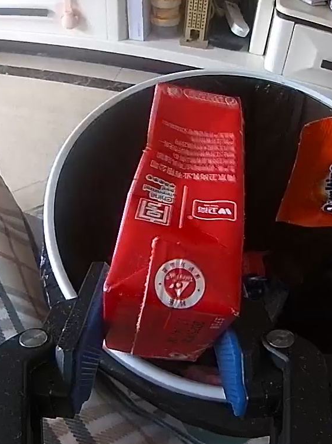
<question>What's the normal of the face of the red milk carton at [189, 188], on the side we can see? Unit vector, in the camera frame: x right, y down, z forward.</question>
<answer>[0.08, -0.55, -0.83]</answer>
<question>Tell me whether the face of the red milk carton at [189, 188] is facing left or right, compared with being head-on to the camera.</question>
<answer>right</answer>
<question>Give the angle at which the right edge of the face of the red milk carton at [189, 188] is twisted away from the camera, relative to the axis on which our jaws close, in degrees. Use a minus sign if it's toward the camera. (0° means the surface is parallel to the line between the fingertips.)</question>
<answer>2</answer>
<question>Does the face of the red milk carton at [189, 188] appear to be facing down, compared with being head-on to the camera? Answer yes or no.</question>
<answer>no</answer>
